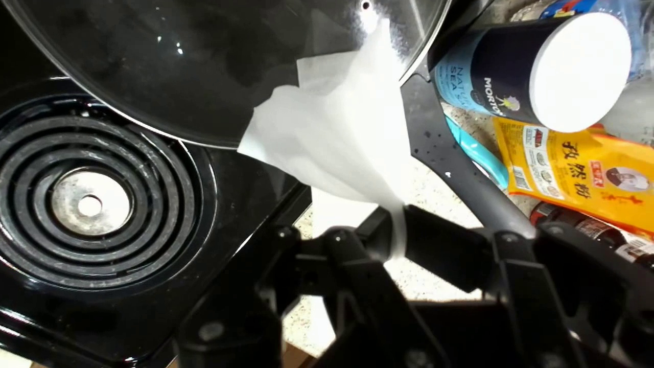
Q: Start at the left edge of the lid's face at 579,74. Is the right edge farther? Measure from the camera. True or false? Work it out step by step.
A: Normal (right, down, forward): [0.22, 0.31, -0.93]
Result: true
